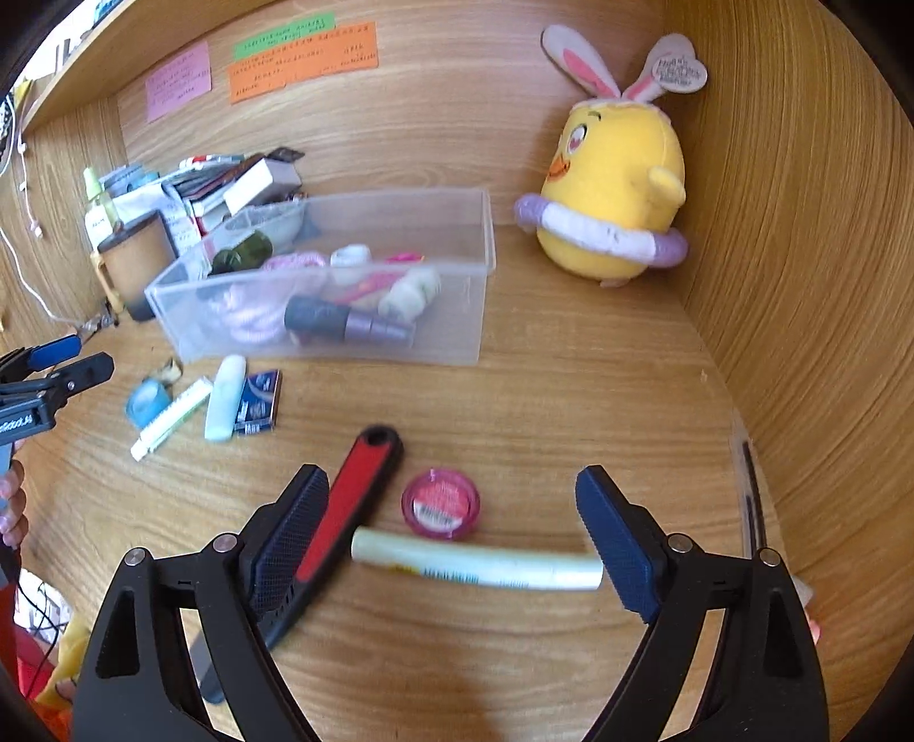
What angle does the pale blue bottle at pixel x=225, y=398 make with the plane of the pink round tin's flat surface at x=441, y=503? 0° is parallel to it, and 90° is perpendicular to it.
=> 2°
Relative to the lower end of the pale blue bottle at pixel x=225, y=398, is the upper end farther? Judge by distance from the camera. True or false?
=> true
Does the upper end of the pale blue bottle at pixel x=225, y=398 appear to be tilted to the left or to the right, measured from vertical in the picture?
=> right
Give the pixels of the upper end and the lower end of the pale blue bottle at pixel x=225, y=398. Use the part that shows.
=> x=237, y=354 and x=215, y=443
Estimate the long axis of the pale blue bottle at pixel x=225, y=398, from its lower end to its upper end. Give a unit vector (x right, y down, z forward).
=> (-0.21, -0.73, 0.65)
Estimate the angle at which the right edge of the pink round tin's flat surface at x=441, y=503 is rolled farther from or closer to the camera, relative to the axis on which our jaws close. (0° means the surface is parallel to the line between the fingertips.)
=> 1° closer
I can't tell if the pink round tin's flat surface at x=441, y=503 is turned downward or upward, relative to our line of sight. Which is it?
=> up
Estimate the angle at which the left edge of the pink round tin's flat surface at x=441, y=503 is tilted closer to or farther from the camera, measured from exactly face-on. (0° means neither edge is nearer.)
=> 2° farther
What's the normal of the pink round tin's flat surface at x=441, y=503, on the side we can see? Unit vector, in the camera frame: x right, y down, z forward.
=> (-0.01, -0.69, -0.72)
